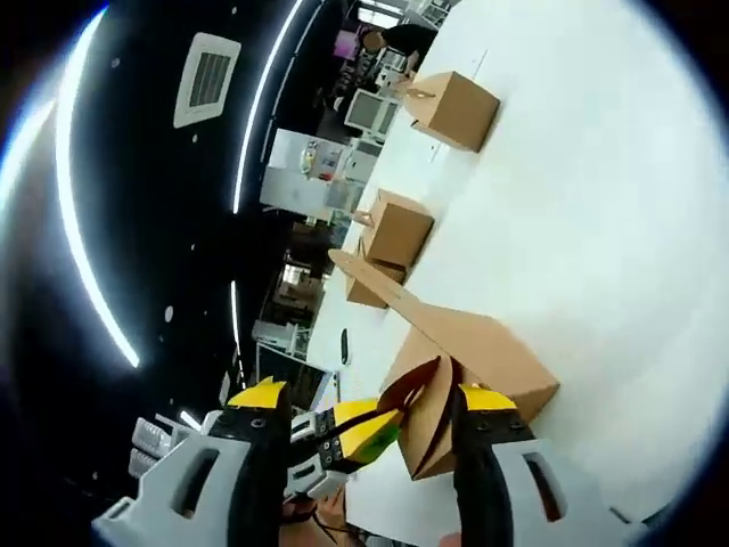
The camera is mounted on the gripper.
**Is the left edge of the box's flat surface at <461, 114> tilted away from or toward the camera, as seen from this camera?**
toward the camera

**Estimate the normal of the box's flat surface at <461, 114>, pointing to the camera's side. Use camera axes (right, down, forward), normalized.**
x=0.08, y=0.60, z=-0.79

